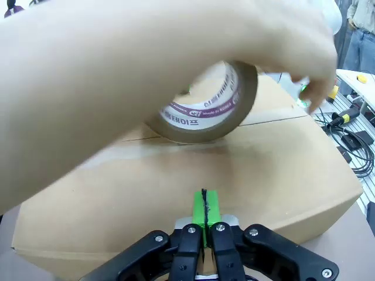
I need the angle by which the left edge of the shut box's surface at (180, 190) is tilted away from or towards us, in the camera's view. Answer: 3 degrees away
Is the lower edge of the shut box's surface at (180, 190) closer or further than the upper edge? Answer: closer
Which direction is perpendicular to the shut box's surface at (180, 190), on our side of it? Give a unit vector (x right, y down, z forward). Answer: (-0.02, -0.71, -0.70)
